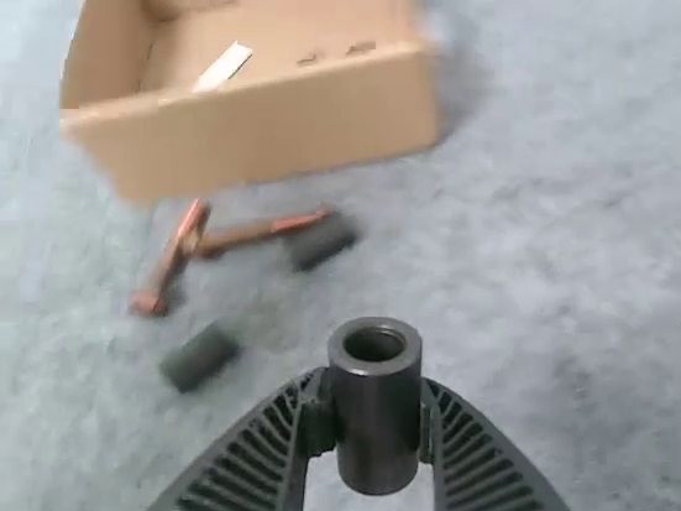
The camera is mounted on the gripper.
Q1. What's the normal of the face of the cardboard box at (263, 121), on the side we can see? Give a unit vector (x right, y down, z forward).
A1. (0.08, 0.83, -0.55)

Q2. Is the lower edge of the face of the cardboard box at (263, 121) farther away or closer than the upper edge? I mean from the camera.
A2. Farther away

